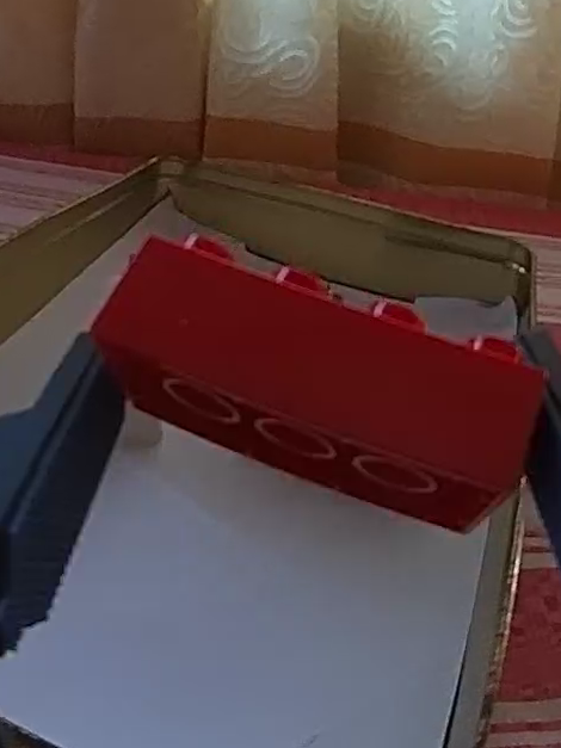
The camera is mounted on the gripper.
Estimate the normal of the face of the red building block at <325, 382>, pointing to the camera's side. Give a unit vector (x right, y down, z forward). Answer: (-0.01, -0.32, -0.95)
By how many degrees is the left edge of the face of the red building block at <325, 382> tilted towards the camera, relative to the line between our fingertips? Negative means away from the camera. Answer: 1
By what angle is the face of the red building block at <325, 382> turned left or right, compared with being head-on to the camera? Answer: right by 3 degrees
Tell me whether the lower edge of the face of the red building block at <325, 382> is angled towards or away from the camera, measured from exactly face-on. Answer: towards the camera
